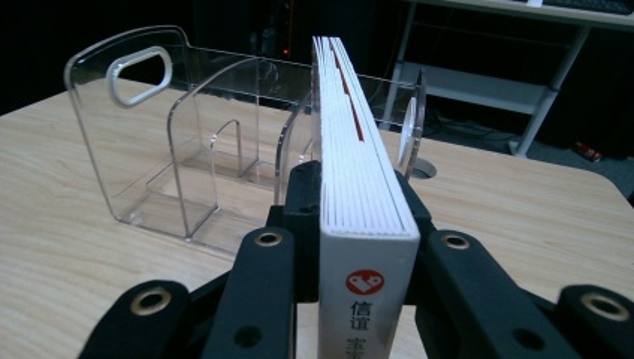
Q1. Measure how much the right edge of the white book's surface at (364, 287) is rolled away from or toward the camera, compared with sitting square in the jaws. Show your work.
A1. Normal (right, down, forward): (0.01, 0.50, -0.87)
Line between the fingertips: (1.00, 0.01, 0.01)
Result: 1° away

